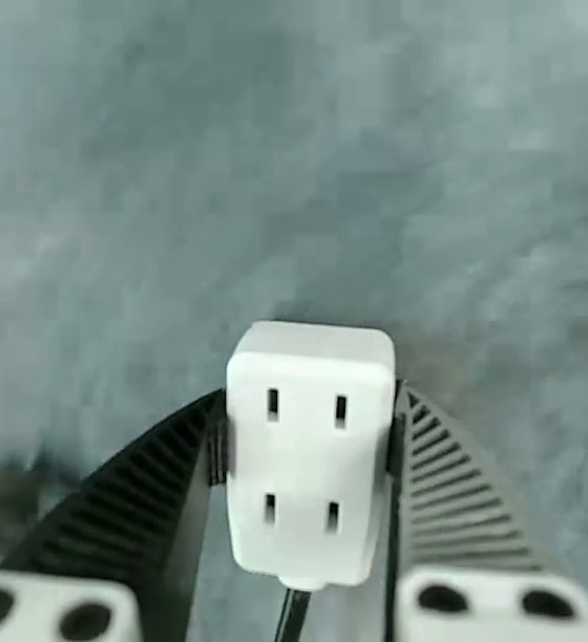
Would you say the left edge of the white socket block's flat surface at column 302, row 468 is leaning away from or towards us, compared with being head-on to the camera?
Away.
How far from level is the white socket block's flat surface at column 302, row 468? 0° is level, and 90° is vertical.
4°.
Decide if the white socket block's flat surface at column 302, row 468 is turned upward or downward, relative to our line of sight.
Down.
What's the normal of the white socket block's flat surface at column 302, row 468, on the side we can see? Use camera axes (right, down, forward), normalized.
x=-0.12, y=0.40, z=-0.91
